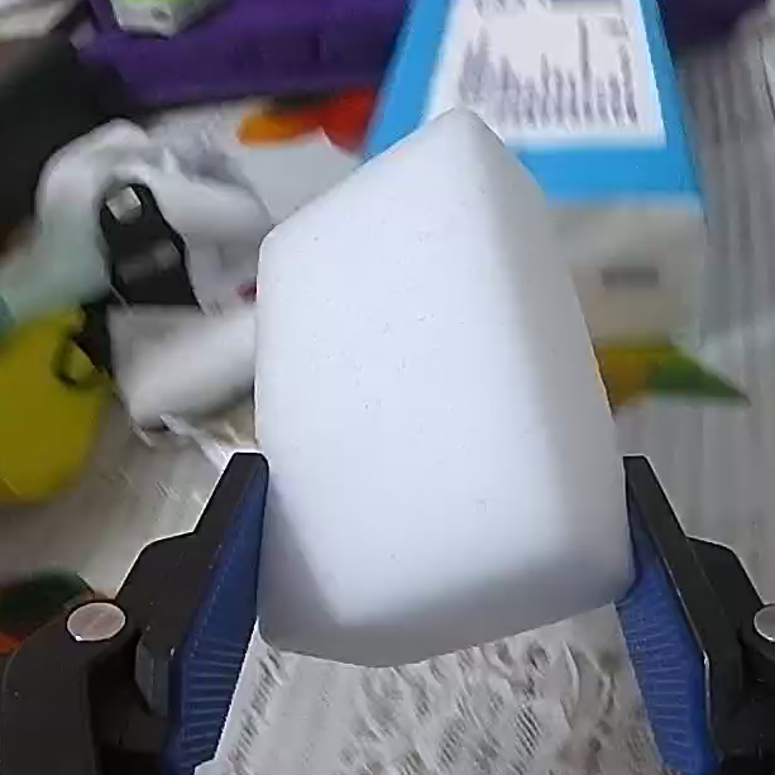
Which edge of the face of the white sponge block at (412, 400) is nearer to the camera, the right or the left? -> the right edge
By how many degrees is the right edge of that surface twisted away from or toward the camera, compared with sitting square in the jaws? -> toward the camera by 32 deg
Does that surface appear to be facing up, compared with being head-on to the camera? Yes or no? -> yes
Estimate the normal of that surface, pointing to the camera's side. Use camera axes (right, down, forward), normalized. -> x=-0.58, y=-0.36, z=-0.74
